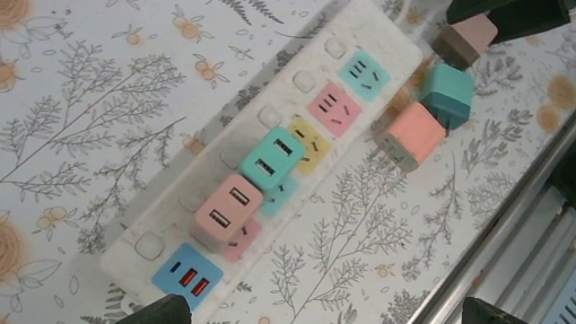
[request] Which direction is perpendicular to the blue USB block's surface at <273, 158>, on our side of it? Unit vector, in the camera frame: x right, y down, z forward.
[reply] (0.27, -0.31, -0.91)
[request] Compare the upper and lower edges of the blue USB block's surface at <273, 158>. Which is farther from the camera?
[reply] Upper.
